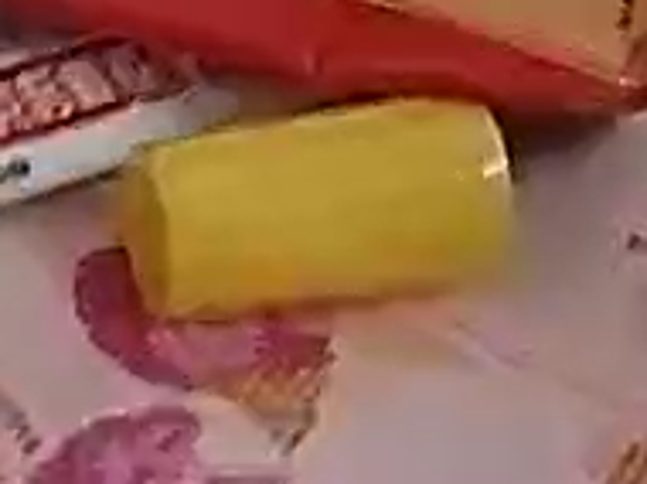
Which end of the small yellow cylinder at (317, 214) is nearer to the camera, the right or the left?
left
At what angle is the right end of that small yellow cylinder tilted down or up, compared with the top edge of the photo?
6° up
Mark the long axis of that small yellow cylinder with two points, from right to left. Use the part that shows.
(512, 192) and (120, 234)
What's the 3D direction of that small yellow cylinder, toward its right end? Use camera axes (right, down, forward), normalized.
[0.94, -0.09, 0.33]
